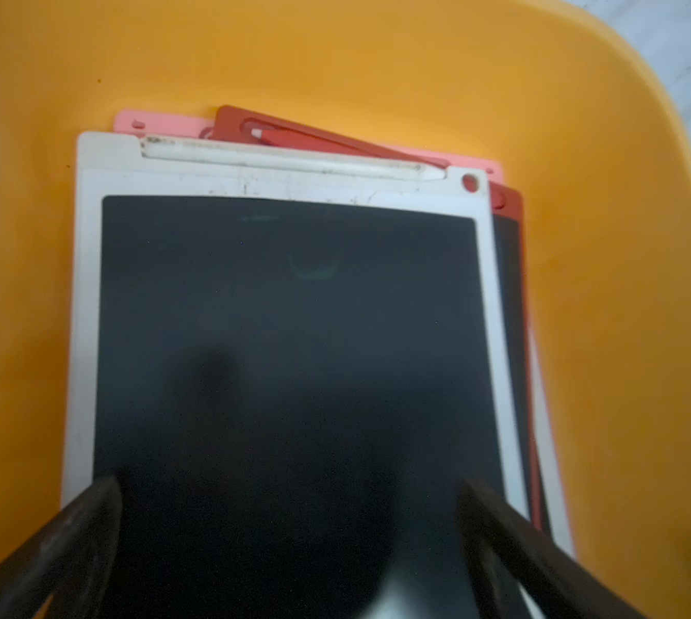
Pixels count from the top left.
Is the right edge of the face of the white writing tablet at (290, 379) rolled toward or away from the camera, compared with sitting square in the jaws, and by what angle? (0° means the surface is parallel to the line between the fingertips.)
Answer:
Away by 15°.
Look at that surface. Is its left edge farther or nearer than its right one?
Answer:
Nearer.
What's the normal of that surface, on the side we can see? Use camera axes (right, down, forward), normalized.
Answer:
[0.41, -0.15, -0.90]
